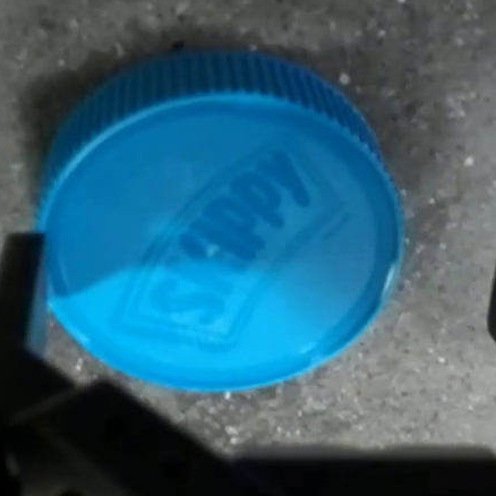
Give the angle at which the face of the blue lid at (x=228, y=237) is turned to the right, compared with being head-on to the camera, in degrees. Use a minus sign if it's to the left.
7

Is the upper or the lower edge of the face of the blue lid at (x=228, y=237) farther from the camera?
the lower edge

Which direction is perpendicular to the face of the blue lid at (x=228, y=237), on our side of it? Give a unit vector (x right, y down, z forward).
(0.12, 0.58, -0.80)

